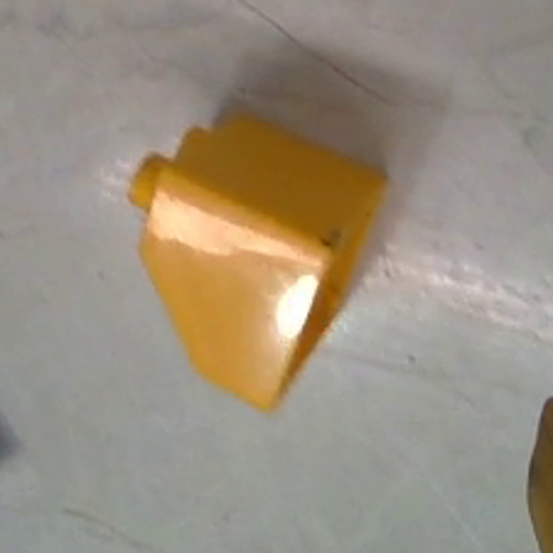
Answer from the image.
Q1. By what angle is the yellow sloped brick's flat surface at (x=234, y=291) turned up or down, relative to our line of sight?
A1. Down by 27 degrees.

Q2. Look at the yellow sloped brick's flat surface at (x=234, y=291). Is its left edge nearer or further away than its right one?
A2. Further away.

